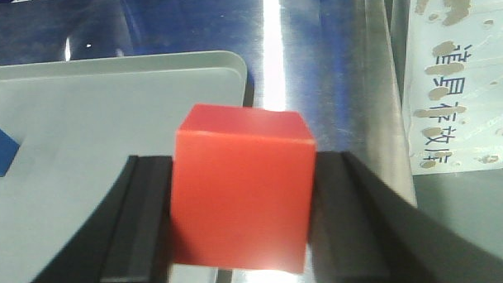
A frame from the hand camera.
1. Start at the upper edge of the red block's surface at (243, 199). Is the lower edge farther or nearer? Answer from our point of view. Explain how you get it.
Normal (right, down, forward): (0.05, 0.30, -0.95)
Result: Farther
